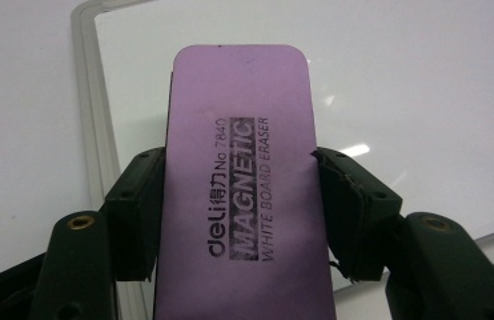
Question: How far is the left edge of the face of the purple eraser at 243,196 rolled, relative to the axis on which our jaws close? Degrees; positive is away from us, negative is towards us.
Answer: 1

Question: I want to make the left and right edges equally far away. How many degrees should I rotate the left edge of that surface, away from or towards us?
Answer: Turn it 5° away from us

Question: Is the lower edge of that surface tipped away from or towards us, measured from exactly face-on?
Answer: Towards

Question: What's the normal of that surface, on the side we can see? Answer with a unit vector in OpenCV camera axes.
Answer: [0.09, -0.35, -0.93]

